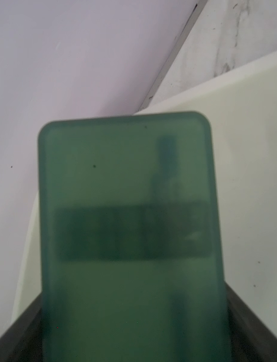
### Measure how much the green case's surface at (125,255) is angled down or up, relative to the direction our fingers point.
Up by 29°.

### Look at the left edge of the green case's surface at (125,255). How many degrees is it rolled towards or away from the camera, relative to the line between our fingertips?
Away by 1°.

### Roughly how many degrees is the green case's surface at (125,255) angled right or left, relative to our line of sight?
Left by 4°.

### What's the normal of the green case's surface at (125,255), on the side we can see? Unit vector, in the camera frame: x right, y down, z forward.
x=-0.01, y=-0.02, z=-1.00

